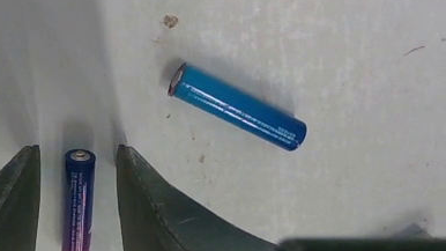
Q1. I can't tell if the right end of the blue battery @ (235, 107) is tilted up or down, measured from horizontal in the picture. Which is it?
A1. Down.

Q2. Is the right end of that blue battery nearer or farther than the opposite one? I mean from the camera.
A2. Farther.

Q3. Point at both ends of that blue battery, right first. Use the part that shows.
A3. (303, 139) and (173, 77)

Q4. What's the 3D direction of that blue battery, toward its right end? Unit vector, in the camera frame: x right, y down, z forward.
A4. (0.84, 0.41, 0.37)

